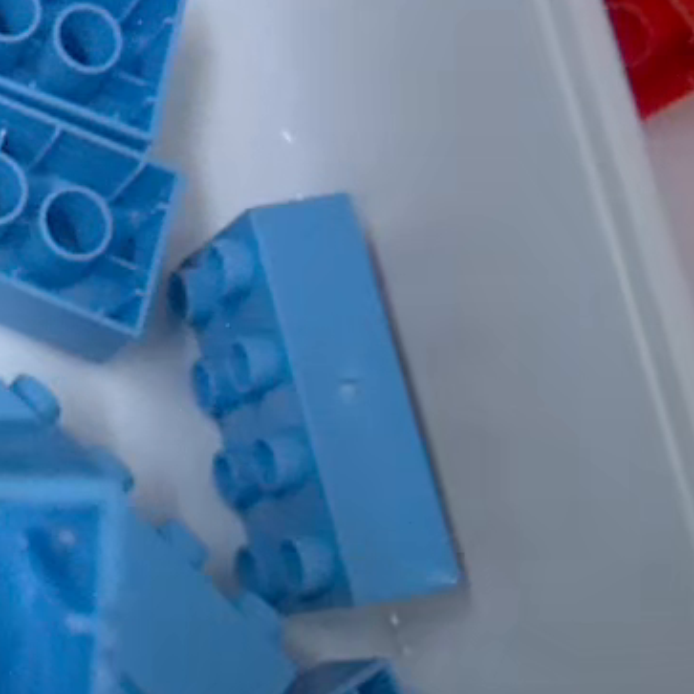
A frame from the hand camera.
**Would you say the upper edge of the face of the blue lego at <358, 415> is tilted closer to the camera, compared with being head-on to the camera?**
Nope

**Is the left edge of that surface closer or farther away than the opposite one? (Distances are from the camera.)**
Closer

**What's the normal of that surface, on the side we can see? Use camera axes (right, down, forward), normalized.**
(0.46, -0.23, -0.86)

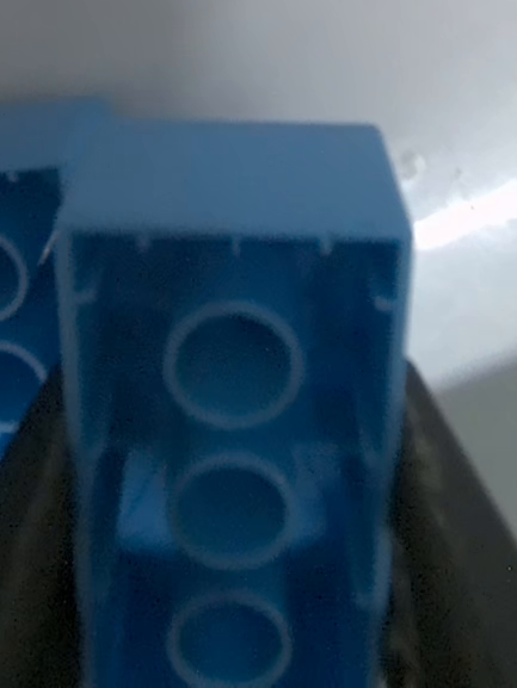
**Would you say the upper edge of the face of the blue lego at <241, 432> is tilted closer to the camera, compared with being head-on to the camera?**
Yep

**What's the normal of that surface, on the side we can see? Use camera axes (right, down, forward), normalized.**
(0.04, 0.57, -0.82)

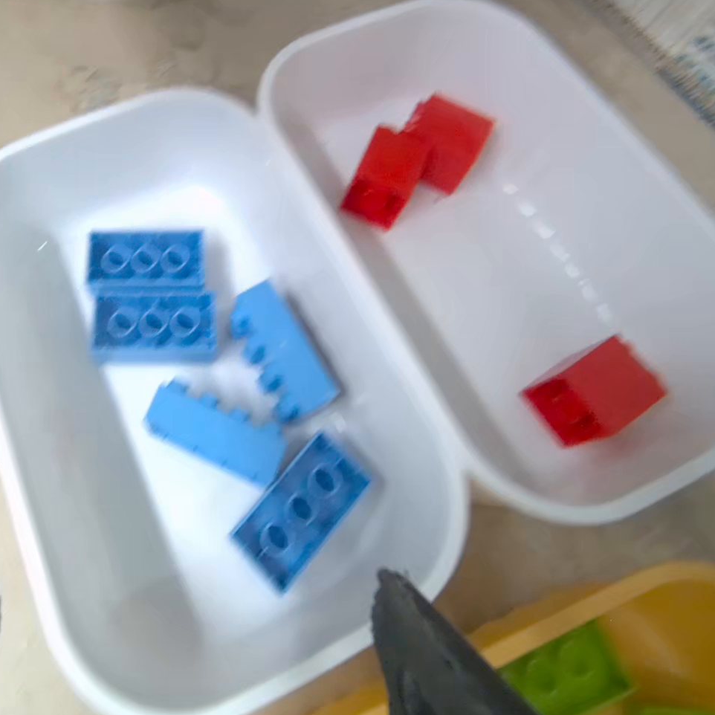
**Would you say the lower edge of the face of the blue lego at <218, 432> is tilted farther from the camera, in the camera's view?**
Nope

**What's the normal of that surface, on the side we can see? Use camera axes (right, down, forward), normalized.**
(0.27, -0.31, -0.91)

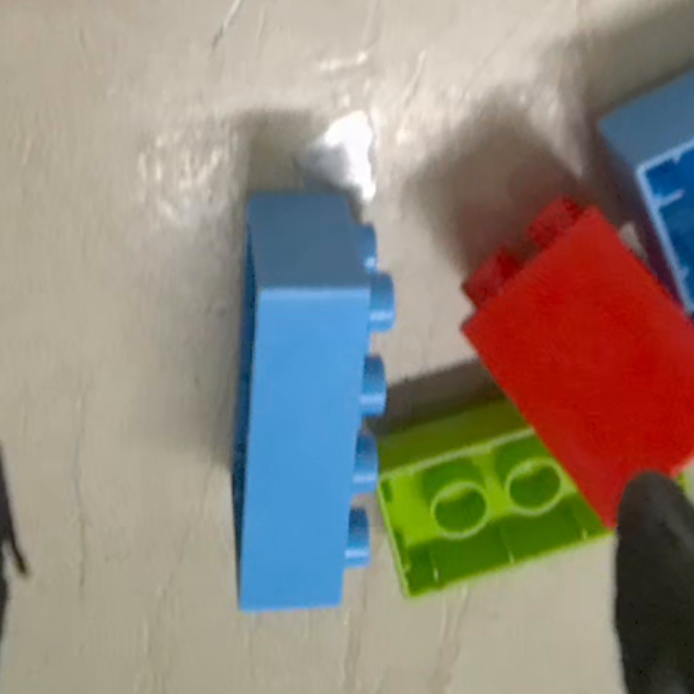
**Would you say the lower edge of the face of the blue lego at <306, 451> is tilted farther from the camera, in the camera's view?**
Yep

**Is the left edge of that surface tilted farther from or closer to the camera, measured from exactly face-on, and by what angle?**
Closer to the camera by 7 degrees

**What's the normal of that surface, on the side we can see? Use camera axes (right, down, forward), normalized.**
(0.13, 0.59, -0.80)

